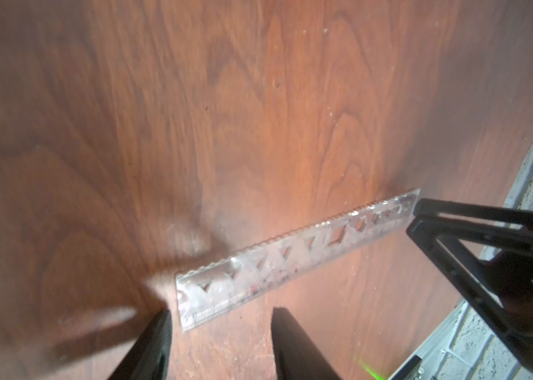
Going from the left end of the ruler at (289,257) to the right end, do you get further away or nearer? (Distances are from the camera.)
further away

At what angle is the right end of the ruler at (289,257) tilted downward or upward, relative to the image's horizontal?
24° upward

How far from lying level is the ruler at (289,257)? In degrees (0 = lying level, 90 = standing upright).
0°

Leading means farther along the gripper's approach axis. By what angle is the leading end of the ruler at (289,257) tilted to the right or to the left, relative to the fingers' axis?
63° to the right

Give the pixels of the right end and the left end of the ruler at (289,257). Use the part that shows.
(424,197) and (176,307)

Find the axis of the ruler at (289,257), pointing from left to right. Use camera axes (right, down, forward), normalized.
x=0.79, y=-0.19, z=0.58

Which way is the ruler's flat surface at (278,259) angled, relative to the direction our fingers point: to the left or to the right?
to the right

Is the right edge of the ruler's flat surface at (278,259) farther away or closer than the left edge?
farther away

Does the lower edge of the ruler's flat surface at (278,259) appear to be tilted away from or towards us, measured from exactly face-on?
away from us

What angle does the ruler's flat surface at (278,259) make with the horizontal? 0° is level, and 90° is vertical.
0°

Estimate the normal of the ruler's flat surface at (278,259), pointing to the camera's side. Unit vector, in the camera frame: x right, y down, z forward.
x=0.61, y=0.30, z=-0.73

